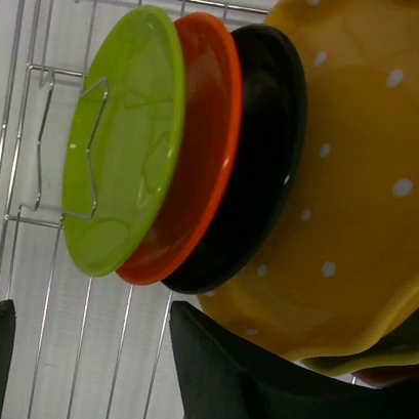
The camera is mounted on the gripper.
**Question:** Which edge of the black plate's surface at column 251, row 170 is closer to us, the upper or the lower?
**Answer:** Lower

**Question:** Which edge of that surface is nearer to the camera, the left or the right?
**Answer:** Right

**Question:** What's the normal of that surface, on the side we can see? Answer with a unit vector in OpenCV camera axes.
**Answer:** [-0.72, -0.17, -0.68]

